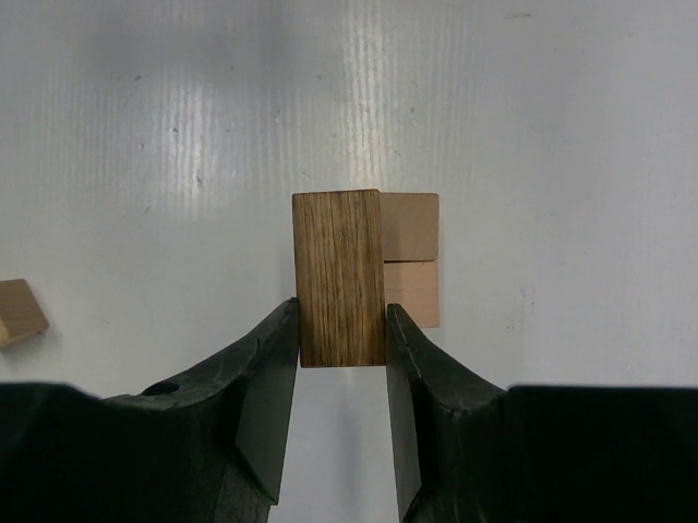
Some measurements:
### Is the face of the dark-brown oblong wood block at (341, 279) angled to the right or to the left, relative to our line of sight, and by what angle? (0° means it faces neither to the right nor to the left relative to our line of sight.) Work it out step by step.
Normal (right, down, forward): x=-0.07, y=0.02, z=-1.00
Result: left by 5 degrees

